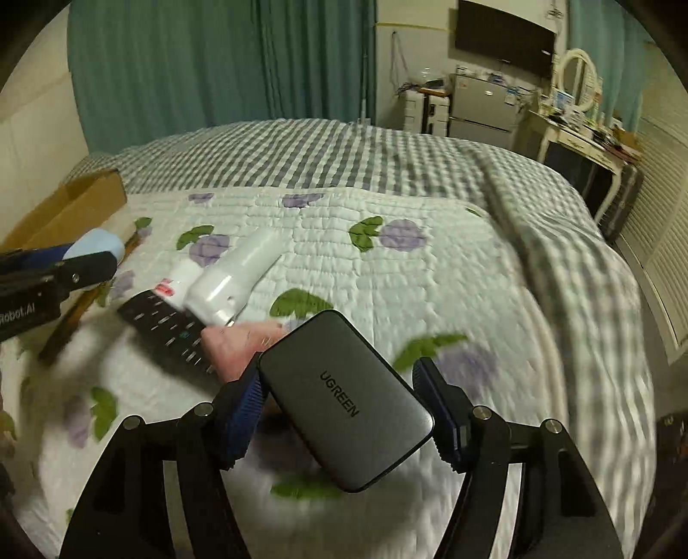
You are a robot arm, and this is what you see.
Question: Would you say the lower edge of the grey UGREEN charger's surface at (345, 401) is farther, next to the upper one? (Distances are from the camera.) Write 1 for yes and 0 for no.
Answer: 0

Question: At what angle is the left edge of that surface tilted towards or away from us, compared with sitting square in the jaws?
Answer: Away by 11°

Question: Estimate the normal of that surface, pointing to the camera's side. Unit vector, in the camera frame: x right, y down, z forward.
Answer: [-0.18, -0.58, -0.79]

